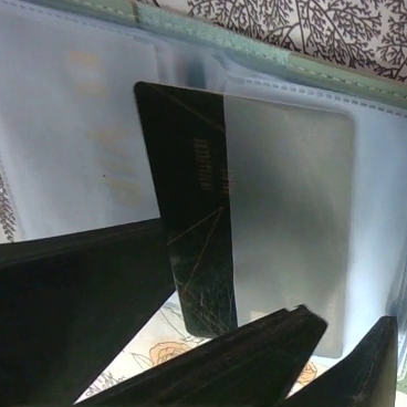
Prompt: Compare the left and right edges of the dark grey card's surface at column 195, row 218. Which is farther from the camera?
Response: The left edge.

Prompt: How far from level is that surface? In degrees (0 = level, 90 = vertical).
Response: 12°.

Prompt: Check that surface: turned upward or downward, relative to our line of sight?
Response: Downward.

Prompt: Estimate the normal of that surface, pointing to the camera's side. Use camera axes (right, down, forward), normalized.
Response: (-0.40, 0.47, -0.79)

